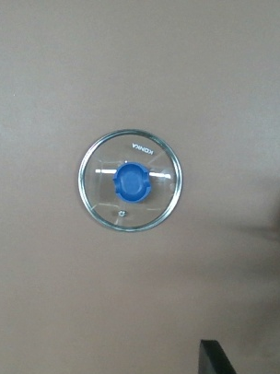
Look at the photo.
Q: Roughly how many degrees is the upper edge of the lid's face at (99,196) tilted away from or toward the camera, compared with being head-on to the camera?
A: Toward the camera by 5 degrees
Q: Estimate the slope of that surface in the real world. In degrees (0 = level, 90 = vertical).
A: 0 degrees
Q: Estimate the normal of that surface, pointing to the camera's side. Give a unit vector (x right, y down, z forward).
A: [0.08, 0.06, -0.99]
